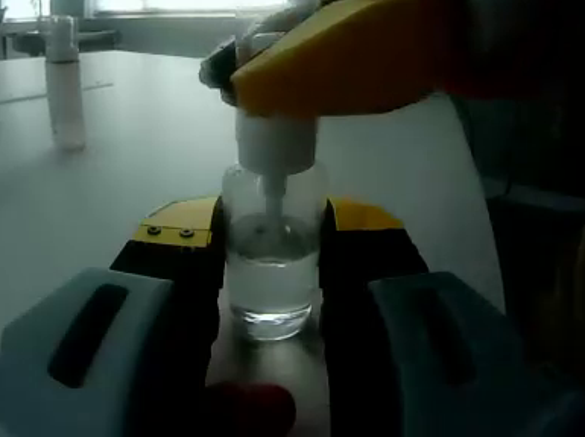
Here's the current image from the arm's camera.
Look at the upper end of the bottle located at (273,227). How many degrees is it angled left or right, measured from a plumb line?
0°

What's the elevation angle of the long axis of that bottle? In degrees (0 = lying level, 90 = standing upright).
83°

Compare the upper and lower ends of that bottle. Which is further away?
The lower end

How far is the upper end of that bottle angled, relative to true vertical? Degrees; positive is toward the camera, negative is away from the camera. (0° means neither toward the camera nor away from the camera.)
-7

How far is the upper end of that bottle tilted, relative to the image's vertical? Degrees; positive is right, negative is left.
2

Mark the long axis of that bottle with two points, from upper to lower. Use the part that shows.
(276,112) and (268,339)

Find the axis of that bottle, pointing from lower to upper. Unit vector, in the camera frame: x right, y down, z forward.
(0.04, -0.88, -0.47)

